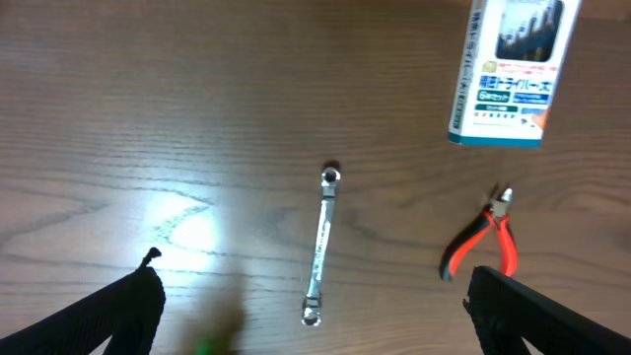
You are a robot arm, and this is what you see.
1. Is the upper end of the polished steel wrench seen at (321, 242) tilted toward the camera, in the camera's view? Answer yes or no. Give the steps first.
Ends: upper (332, 167); lower (308, 325)
Axis, lower to upper (right, down, forward): x=0.13, y=-0.94, z=-0.30
Result: yes
